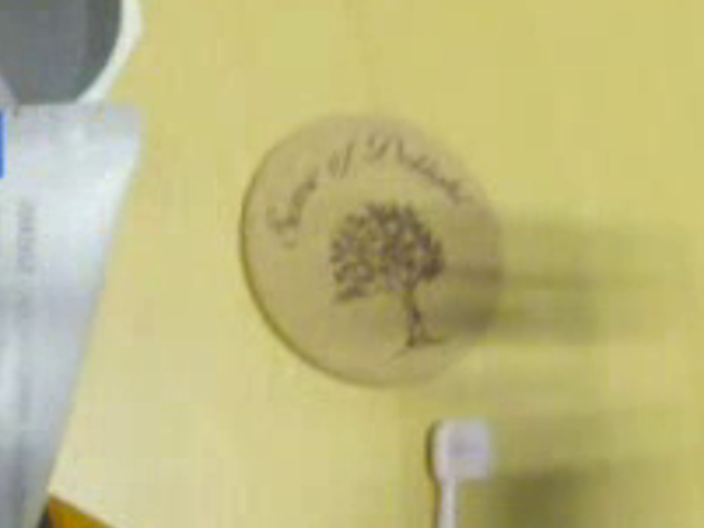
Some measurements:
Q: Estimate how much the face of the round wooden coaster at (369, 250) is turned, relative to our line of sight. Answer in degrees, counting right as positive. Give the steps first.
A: Normal (right, down, forward): [0.46, -0.22, -0.86]
Result: 29
